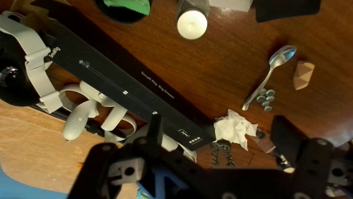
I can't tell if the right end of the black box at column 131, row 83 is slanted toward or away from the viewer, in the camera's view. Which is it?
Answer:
Away
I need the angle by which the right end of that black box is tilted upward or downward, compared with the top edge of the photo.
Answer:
37 degrees down
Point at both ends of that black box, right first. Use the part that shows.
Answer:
column 211, row 143 and column 28, row 6
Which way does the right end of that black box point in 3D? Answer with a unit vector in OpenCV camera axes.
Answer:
(0.68, 0.55, 0.47)
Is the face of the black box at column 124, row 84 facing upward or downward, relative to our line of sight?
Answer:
Down
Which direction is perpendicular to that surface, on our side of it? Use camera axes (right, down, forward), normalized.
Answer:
(-0.02, 0.68, -0.73)
